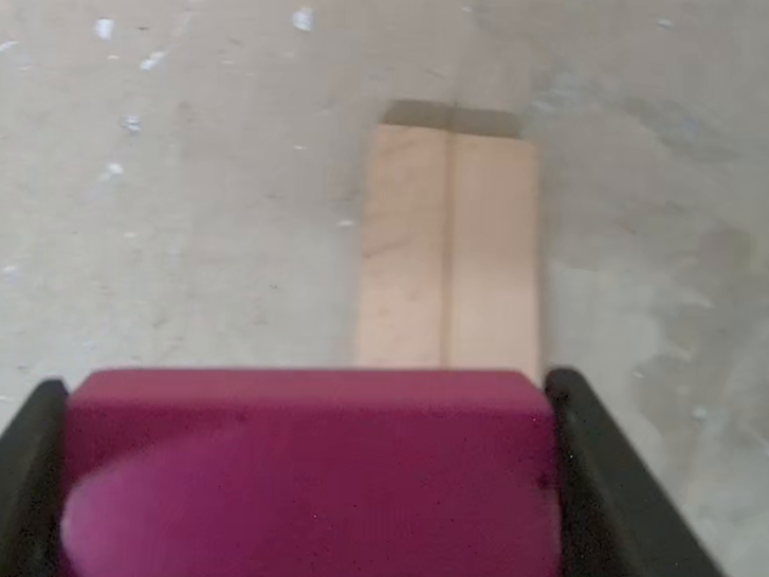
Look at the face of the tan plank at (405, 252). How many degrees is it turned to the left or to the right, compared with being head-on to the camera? 1 degree right.
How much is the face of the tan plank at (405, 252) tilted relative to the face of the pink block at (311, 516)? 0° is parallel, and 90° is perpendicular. 6 degrees.
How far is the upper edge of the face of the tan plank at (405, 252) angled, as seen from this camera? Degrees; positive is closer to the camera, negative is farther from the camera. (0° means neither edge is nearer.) -6
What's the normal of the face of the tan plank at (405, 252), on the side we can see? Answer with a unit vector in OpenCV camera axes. (-0.01, -0.06, -1.00)
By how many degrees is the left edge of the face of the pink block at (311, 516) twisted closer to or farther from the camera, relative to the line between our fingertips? 3 degrees farther.
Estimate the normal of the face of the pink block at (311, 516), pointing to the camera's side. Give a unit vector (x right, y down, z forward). (0.08, 0.00, -1.00)
